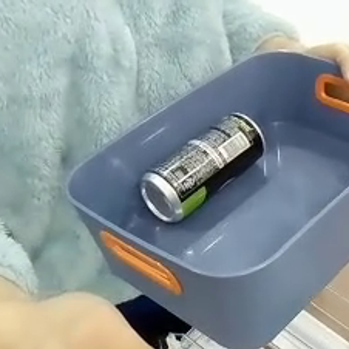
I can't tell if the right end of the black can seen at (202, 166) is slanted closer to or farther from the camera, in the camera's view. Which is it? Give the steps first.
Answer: Ends: right (256, 125); left (149, 209)
Axis, left to right (right, down, forward): x=0.70, y=-0.56, z=0.44
Result: Farther from the camera.
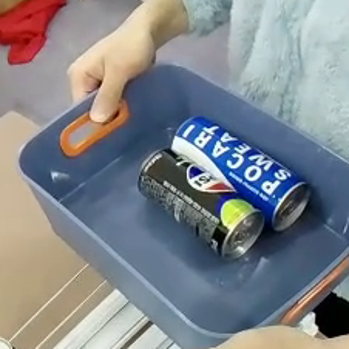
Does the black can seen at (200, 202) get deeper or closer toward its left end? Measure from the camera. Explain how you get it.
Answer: Ends: left (144, 162); right (254, 242)
Axis, right to left (right, down, forward): x=-0.70, y=-0.50, z=0.51
Result: Deeper.
